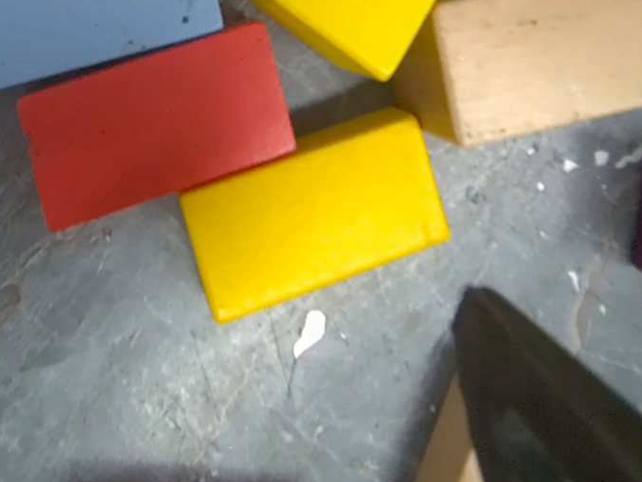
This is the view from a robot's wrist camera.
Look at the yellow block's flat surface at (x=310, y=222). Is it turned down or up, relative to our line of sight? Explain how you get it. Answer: Normal (right, down, forward): (0.31, 0.33, -0.89)
Result: Down
